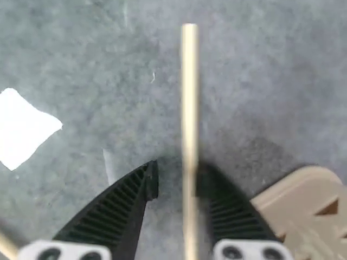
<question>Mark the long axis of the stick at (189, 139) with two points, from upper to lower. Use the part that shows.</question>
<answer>(189, 24) and (190, 259)</answer>
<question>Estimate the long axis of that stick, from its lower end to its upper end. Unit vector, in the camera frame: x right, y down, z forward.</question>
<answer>[-0.01, -0.99, -0.15]</answer>
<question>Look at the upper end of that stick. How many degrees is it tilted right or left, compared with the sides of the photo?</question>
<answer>0 deg.</answer>
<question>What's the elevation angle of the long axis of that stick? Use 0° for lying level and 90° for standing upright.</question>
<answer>0 deg.</answer>
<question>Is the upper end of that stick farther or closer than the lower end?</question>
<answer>Closer.</answer>
